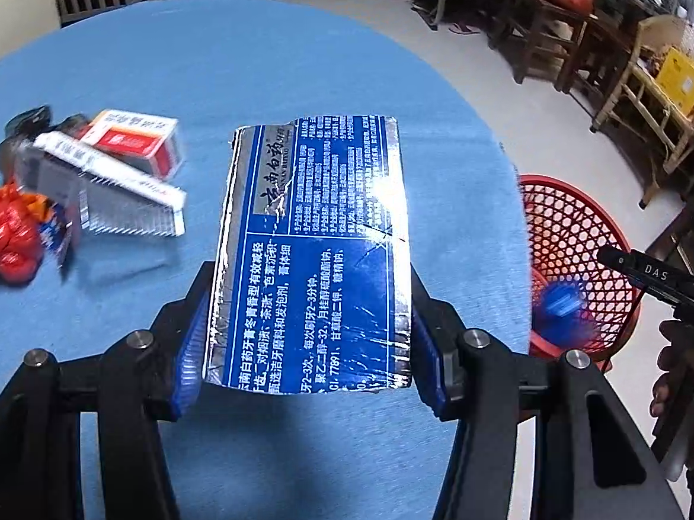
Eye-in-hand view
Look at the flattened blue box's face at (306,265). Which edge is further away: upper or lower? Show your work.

Normal (right, down, forward): [0.03, -0.32, -0.95]
Result: upper

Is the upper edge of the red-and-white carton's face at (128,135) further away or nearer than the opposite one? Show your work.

Normal (right, down, forward): [0.19, -0.53, -0.83]
Result: further away

